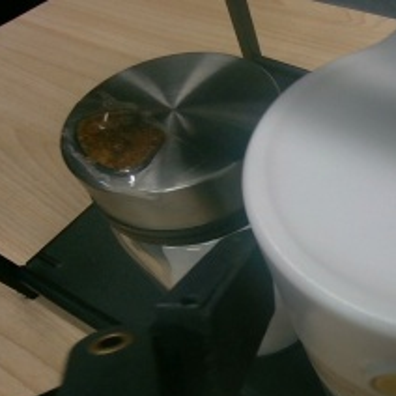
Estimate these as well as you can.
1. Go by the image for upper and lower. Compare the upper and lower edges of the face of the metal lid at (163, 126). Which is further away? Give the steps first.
Normal (right, down, forward): (-0.31, -0.59, -0.74)
Result: the upper edge
